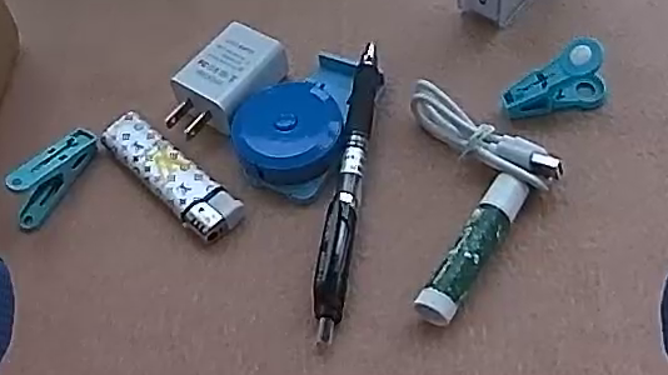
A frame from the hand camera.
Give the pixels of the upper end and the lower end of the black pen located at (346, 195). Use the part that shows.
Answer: (373, 44) and (318, 345)
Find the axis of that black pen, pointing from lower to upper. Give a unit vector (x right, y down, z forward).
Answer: [0.16, -0.85, 0.49]
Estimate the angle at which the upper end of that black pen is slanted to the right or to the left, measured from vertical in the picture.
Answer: 10 degrees right
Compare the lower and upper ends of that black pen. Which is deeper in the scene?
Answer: upper
